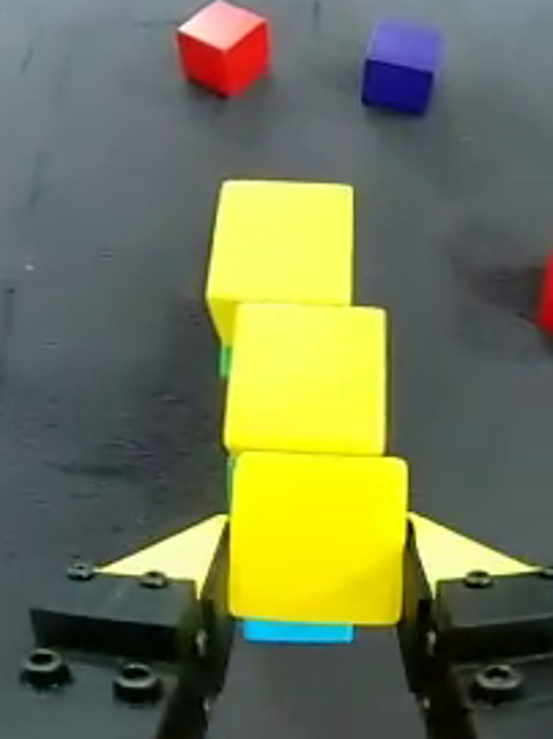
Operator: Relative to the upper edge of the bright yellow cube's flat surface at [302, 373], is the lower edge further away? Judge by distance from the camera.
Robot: no
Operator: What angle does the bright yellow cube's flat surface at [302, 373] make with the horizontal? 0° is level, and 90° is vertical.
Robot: 1 deg
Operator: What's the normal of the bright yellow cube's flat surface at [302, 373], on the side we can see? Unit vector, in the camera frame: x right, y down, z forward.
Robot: [-0.03, -0.30, -0.95]
